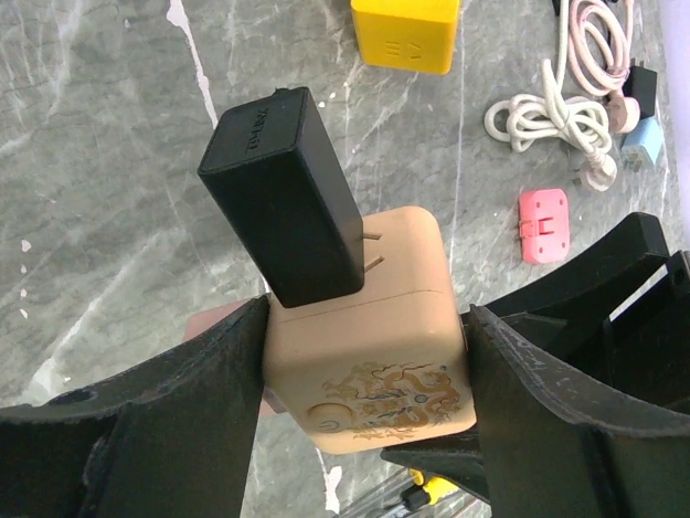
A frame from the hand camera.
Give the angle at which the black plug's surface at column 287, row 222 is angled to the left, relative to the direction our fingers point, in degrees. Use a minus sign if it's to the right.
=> -6
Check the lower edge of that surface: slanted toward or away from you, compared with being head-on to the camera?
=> Away
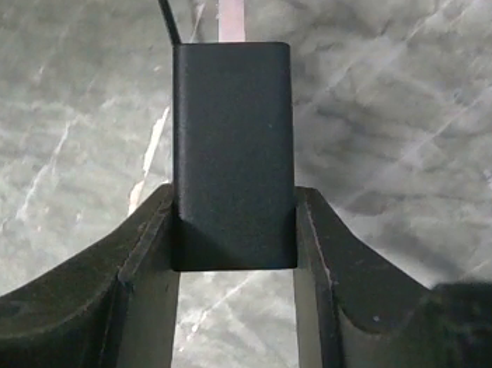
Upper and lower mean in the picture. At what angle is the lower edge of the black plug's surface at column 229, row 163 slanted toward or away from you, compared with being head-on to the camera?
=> 0 degrees
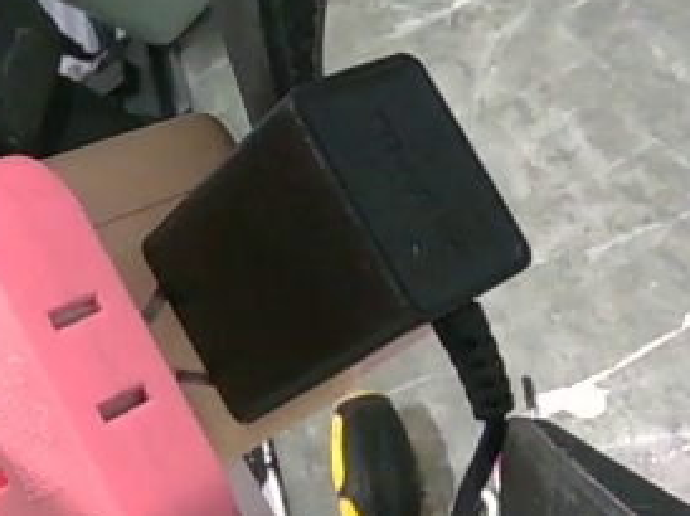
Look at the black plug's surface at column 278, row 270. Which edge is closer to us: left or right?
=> Right
